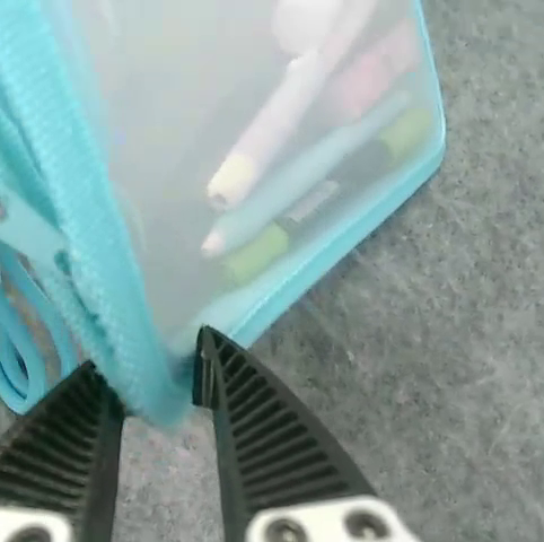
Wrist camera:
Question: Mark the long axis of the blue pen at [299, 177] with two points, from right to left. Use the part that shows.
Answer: [409, 92] and [202, 252]

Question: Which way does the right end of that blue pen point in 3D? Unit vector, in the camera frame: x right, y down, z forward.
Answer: (0.61, -0.55, 0.58)

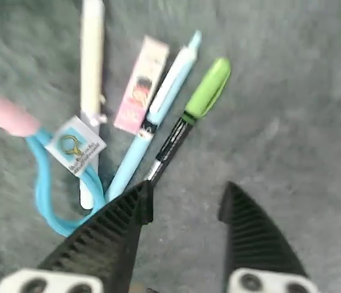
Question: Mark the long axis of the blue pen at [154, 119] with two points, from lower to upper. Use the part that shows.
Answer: [109, 203] and [200, 32]

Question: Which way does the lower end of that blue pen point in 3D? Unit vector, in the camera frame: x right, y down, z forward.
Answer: (-0.48, 0.87, 0.14)

